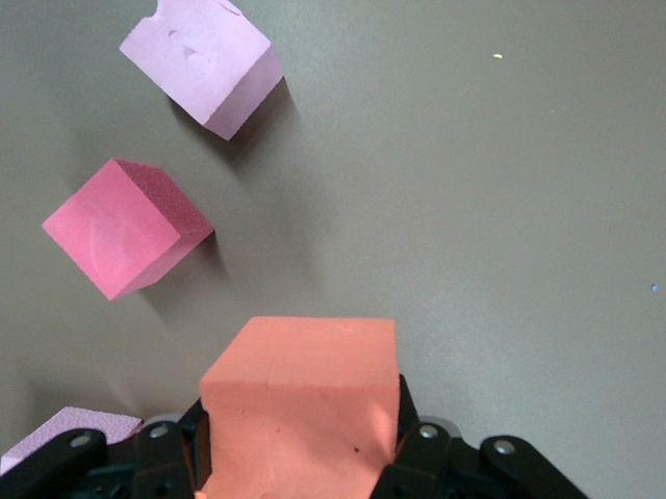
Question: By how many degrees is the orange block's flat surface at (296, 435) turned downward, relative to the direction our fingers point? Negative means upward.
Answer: 2

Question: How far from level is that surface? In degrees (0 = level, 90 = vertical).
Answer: 3°

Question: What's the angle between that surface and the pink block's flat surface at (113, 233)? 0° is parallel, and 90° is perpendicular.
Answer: 4°

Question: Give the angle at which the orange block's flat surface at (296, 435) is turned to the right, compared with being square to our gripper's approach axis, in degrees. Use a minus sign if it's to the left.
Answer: -4

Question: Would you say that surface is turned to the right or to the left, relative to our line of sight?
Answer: to the left

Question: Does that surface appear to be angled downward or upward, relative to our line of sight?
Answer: downward

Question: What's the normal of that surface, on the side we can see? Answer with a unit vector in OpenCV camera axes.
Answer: [-0.07, 0.12, -0.99]

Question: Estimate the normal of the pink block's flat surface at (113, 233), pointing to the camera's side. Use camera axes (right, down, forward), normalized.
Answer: [-0.01, 0.10, -0.99]

